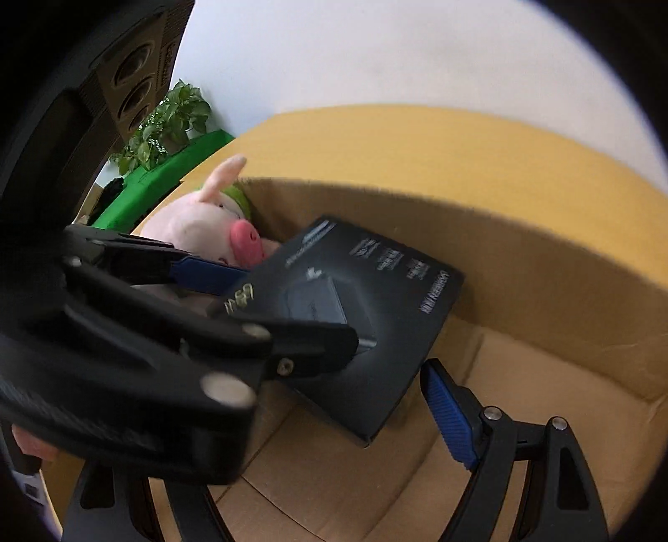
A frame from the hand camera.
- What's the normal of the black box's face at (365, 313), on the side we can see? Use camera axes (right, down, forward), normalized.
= x=-0.07, y=-0.69, z=-0.72
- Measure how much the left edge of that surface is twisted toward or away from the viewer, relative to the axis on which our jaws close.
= 4 degrees away from the viewer
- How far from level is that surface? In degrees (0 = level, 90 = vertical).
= 11 degrees
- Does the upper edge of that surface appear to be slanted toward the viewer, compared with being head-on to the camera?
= No
